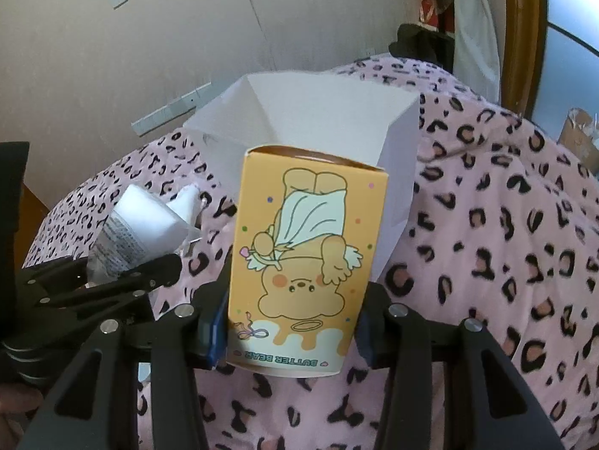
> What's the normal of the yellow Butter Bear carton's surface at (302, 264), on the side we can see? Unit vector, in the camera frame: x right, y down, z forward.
(0.03, 0.18, -0.98)
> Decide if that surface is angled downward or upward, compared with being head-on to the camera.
down
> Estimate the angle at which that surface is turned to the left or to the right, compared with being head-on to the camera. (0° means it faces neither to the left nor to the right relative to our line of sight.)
right by 3 degrees
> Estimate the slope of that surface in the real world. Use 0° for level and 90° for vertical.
46 degrees
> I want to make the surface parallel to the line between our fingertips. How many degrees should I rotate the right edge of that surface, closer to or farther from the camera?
0 degrees
